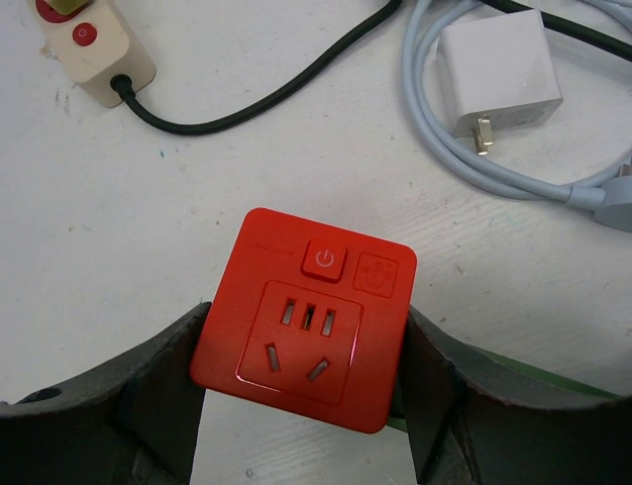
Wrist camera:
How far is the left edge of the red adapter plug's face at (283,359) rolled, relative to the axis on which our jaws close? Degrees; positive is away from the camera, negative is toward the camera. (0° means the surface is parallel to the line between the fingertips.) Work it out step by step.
Normal (right, down, forward): (-0.01, -0.34, -0.94)
Line between the fingertips: (1.00, 0.00, -0.02)
Result: 0
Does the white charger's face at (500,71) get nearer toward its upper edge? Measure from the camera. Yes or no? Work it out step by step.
Normal (right, down, forward): (-0.18, -0.17, -0.97)
Result: no
